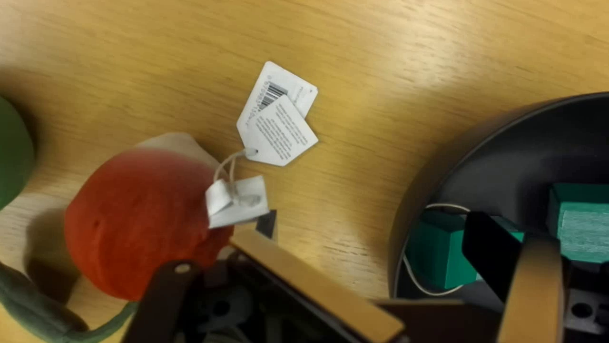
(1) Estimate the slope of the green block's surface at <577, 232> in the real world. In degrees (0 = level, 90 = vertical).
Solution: 21°
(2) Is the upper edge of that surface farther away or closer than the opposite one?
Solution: closer
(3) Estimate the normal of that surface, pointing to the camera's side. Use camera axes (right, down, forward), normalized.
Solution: x=-0.31, y=0.24, z=-0.92
